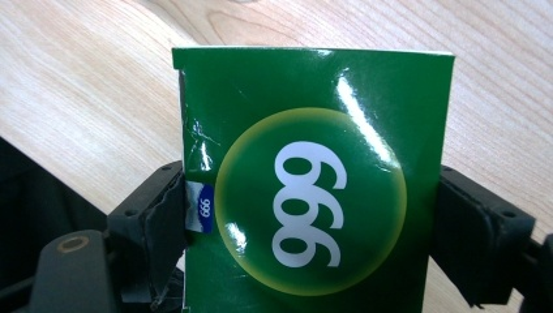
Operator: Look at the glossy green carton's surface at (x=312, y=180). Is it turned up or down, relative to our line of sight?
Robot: down
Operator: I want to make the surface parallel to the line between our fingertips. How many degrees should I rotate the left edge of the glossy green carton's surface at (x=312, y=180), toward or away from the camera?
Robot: turn it 4 degrees toward the camera
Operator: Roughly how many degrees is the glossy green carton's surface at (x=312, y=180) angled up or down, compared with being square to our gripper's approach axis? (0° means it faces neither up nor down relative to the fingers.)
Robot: 9 degrees up
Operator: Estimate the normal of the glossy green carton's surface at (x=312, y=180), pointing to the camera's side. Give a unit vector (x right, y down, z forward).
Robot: x=-0.06, y=0.16, z=-0.99
